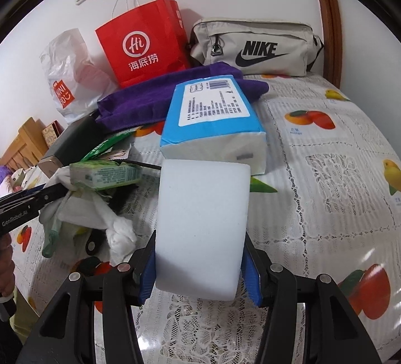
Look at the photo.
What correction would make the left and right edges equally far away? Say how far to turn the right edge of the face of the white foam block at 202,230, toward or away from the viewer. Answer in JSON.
{"turn": "away", "degrees": 6}

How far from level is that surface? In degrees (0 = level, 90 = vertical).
33°

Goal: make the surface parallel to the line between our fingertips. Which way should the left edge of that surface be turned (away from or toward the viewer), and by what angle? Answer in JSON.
{"turn": "toward", "degrees": 7}

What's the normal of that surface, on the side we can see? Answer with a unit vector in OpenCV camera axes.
x=-0.11, y=-0.14, z=-0.98

